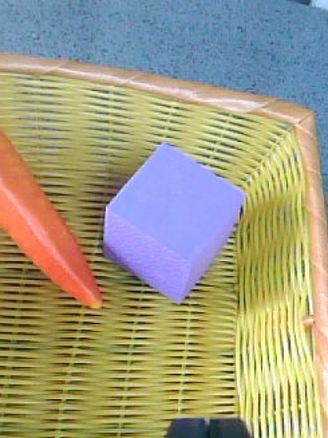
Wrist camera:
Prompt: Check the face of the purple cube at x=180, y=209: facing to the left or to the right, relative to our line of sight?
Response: right

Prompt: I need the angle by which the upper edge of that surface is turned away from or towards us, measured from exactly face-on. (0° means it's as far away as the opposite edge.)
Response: 31° away

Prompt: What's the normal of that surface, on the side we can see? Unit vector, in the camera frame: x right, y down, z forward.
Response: [0.13, -0.49, -0.86]

